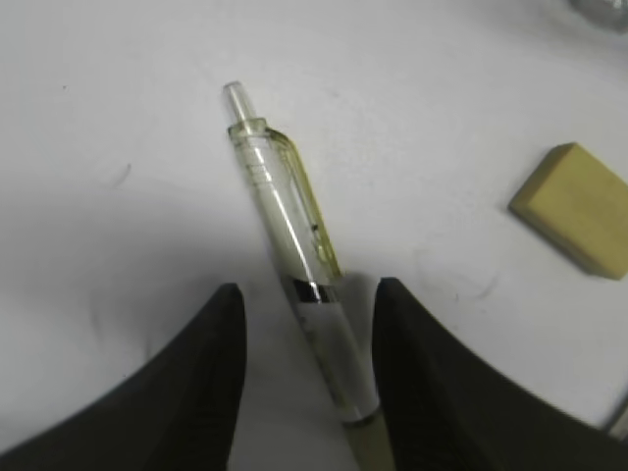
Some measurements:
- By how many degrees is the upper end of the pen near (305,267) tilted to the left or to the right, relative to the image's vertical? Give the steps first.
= Ends: upper (238,80); lower (378,470)
Result: 20° to the left
